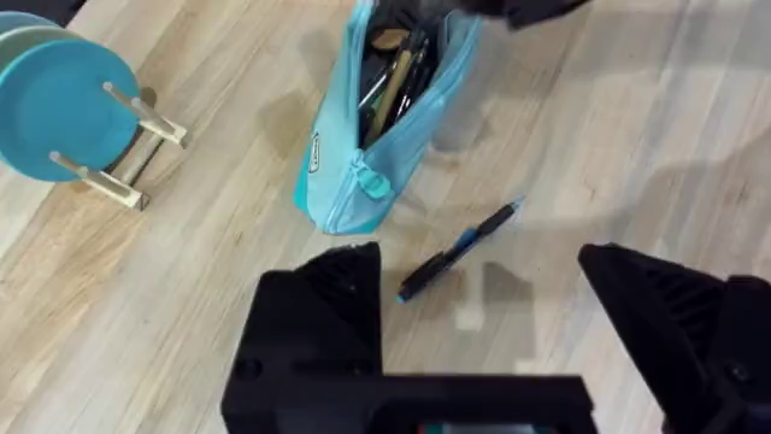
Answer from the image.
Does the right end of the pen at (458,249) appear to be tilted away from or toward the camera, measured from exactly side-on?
away from the camera
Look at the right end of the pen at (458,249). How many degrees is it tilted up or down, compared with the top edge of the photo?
38° up
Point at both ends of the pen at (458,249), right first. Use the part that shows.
(523,198) and (396,297)
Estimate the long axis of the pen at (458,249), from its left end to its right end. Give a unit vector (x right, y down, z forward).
x=0.79, y=-0.59, z=0.15
